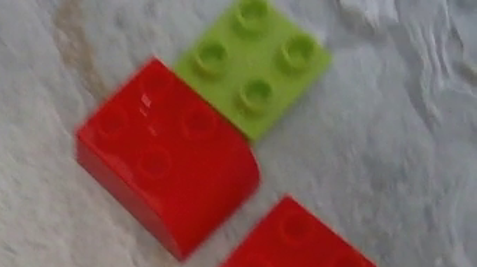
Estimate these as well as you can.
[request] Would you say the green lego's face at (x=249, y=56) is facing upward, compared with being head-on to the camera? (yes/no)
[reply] Yes
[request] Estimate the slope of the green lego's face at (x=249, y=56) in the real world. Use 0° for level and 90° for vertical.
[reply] 1 degree
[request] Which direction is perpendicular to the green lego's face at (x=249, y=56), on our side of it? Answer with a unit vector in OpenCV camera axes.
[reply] x=0.23, y=-0.40, z=-0.89
